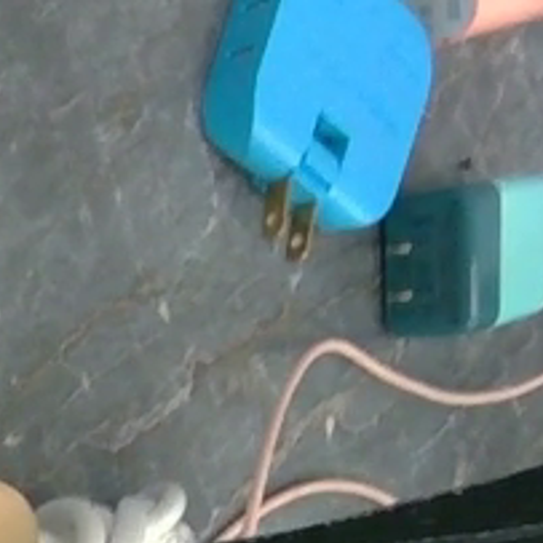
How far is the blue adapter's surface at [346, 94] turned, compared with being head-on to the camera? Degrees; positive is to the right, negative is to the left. 55
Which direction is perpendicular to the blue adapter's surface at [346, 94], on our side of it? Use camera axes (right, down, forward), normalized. (0.79, -0.03, -0.61)
